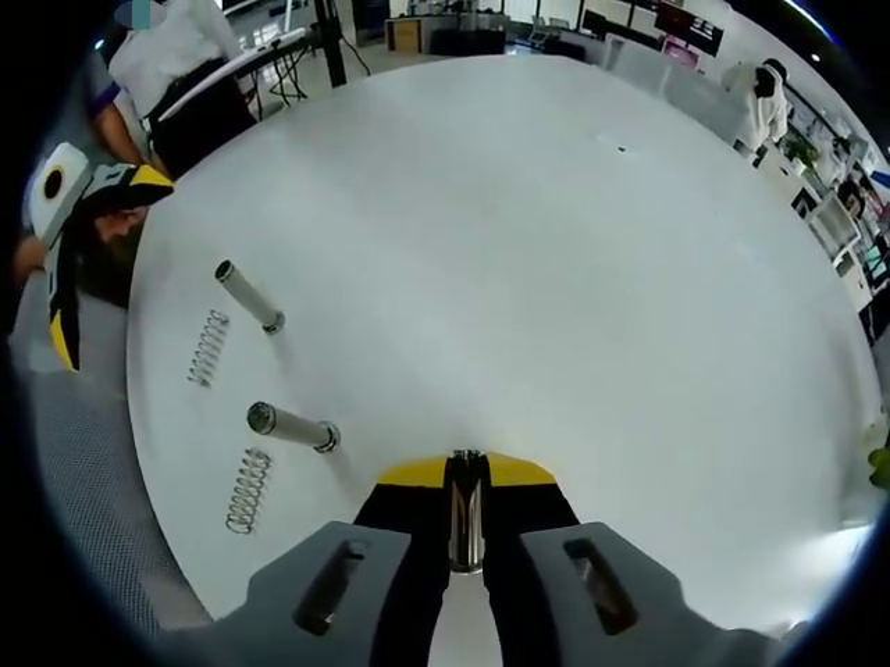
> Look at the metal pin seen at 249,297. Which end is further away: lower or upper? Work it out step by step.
Ends: lower 279,328; upper 219,265
Axis, upper to lower (right, down, forward): (-0.03, 0.39, 0.92)
Result: the lower end
